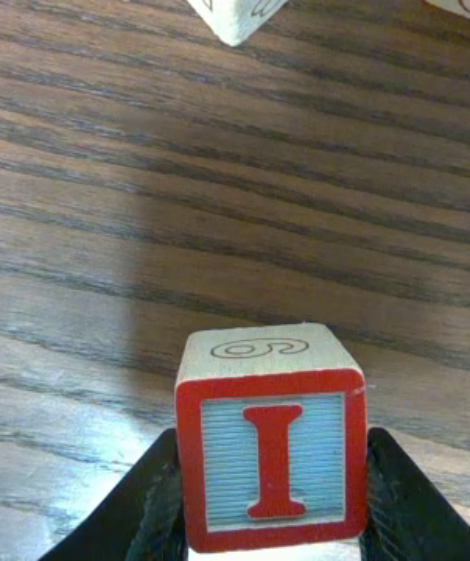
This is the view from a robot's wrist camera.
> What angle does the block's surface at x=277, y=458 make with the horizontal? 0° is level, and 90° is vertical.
5°.
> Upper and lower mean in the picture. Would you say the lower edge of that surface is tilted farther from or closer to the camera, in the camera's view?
Farther.
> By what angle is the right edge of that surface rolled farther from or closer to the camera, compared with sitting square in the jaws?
Farther by 2°.
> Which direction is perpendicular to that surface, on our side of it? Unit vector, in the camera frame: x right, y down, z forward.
[-0.03, 0.08, -1.00]
